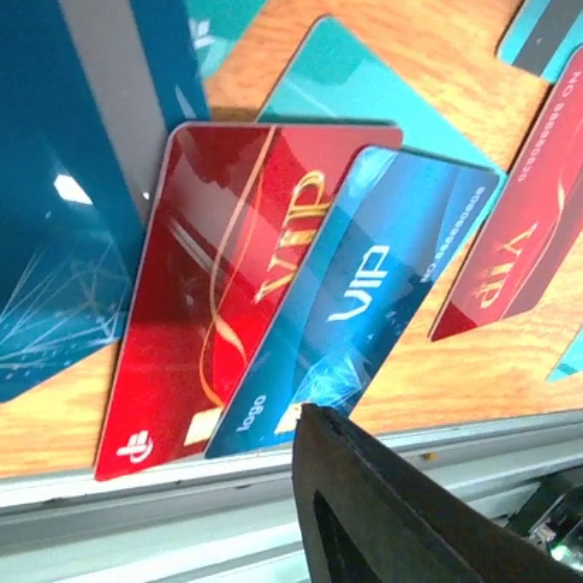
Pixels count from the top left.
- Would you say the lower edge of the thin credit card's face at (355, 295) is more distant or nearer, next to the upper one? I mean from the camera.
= more distant
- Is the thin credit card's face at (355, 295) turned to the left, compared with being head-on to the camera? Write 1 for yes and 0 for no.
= 0
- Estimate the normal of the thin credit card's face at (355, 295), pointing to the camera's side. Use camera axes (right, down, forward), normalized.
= (0.62, 0.55, -0.56)
